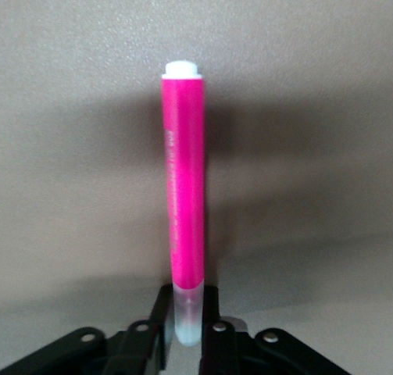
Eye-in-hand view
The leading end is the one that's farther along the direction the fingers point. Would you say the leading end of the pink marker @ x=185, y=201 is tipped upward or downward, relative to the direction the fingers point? Down.
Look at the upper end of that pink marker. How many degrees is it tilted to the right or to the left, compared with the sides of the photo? Left by 1°.
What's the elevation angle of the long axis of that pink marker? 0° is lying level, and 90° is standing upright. 3°.
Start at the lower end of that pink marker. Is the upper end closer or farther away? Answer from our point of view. Closer.
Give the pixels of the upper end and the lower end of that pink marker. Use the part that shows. x=182, y=61 and x=188, y=345
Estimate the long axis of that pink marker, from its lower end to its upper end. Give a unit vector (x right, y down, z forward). x=0.00, y=-0.92, z=-0.39
